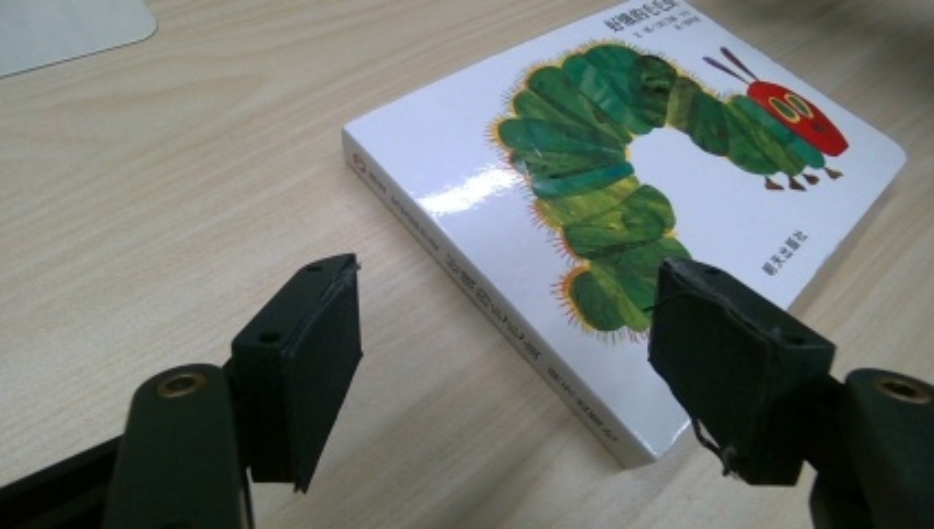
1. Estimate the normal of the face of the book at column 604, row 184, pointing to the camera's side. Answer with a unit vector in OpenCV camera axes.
(0.14, -0.48, -0.86)
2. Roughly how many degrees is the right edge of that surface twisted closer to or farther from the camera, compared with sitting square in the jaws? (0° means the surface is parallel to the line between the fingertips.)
8 degrees farther.
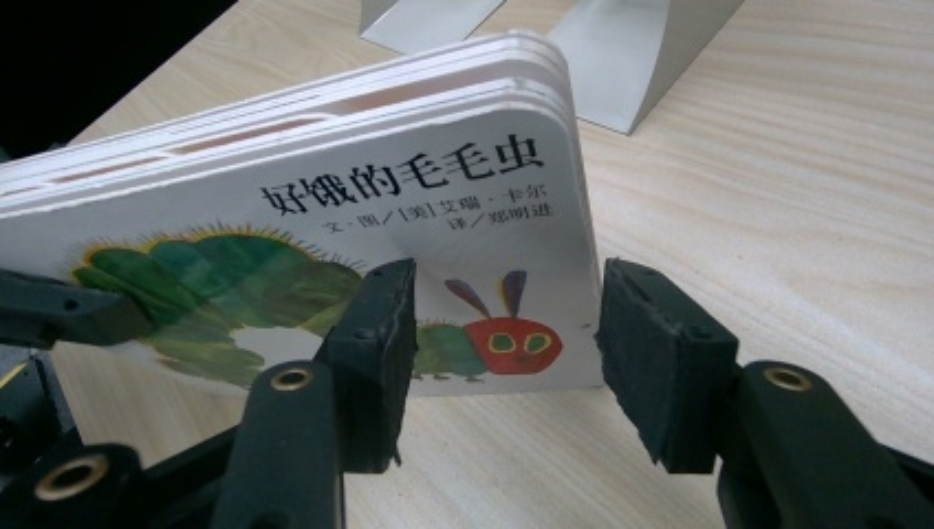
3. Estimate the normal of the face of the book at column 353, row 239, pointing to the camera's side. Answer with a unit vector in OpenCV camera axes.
(-0.09, 0.78, -0.62)
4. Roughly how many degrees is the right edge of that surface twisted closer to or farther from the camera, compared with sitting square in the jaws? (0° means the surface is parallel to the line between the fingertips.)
5 degrees closer.
